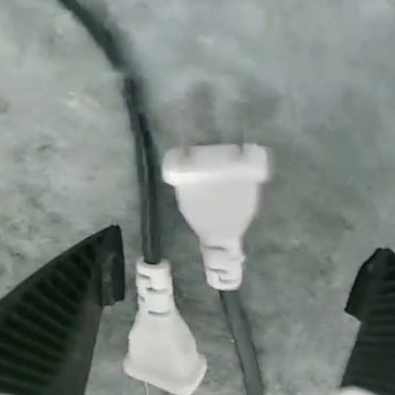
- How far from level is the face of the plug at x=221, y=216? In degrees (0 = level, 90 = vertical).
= 4°.
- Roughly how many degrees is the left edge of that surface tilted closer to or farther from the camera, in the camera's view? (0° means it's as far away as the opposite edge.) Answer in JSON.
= {"direction": "closer", "degrees": 6}
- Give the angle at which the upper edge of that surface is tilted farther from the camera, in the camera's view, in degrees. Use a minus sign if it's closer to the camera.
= -36
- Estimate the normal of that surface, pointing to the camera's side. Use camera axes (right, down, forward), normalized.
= (0.04, 0.56, -0.83)
